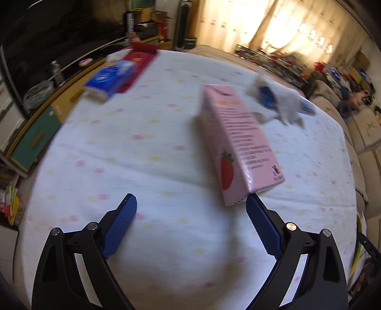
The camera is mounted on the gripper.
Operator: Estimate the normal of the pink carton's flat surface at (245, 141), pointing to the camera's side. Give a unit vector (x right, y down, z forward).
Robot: (0.12, -0.46, -0.88)
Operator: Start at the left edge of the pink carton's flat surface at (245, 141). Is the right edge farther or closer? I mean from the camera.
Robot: farther
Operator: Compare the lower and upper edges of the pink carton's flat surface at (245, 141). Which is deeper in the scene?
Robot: upper
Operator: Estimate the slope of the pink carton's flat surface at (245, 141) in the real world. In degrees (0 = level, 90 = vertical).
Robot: 2°
